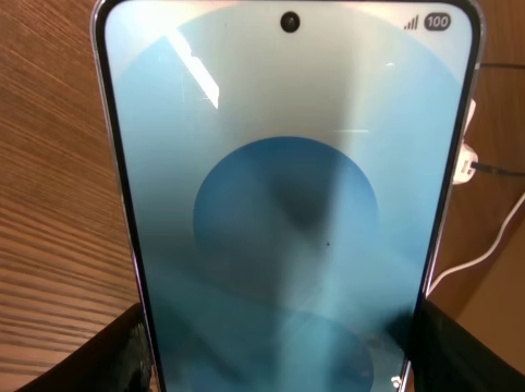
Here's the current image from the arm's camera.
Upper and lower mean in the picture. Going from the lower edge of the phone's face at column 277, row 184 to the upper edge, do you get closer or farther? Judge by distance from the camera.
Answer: Closer
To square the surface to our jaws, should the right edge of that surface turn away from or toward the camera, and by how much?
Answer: Turn it toward the camera by 1 degree
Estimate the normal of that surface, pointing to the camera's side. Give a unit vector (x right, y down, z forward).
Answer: (-0.03, 0.37, -0.93)
